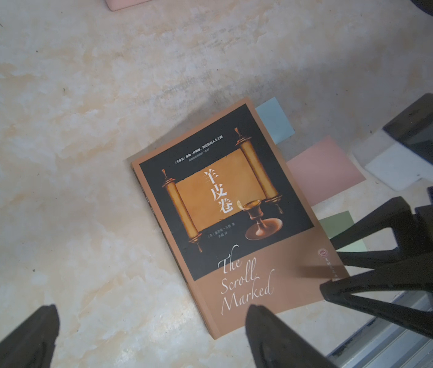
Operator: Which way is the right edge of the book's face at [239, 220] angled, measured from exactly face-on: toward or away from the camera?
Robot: Away.
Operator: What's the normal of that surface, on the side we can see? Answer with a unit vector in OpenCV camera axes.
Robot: x=0.18, y=-0.01, z=-0.98
